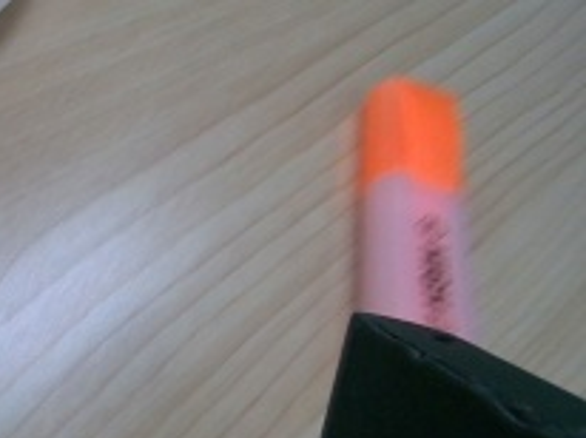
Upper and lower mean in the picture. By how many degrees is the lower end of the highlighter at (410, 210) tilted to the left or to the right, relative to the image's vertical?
to the right by 1°
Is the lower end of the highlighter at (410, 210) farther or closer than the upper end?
closer
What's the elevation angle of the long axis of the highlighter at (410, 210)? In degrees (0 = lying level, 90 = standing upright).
0°
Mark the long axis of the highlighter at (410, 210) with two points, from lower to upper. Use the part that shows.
(412, 339) and (407, 74)
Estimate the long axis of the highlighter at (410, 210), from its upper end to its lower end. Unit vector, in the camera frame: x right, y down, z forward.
(-0.03, 0.75, -0.66)
